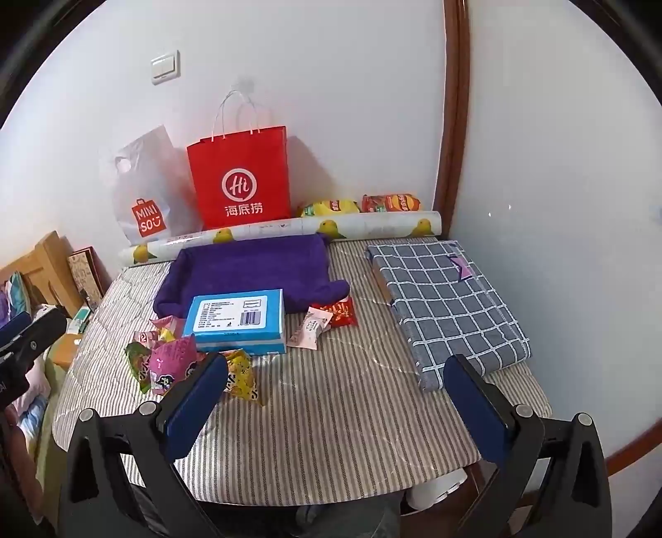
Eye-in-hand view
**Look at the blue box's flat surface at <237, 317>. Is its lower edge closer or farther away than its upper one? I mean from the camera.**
closer

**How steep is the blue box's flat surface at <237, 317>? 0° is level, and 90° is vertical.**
2°

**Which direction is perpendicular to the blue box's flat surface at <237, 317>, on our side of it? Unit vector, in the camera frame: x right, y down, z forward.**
[0.00, -0.77, -0.64]

